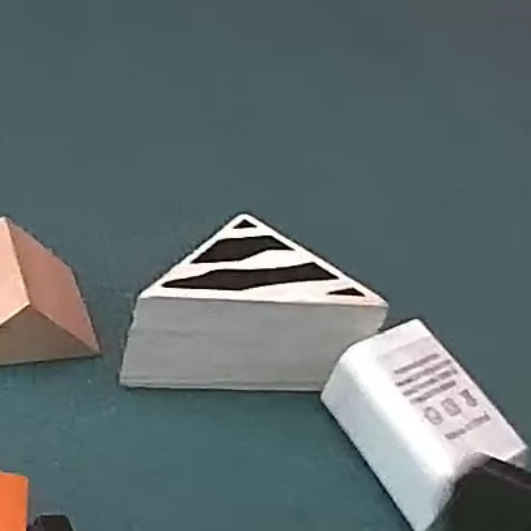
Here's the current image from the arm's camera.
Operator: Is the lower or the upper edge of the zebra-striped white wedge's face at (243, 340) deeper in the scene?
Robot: lower
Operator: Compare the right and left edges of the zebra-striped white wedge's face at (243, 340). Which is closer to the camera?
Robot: left
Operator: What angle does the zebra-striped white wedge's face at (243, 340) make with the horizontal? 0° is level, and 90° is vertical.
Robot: 87°
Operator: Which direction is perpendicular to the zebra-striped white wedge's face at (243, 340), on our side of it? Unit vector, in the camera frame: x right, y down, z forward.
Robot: [0.24, 0.64, -0.73]
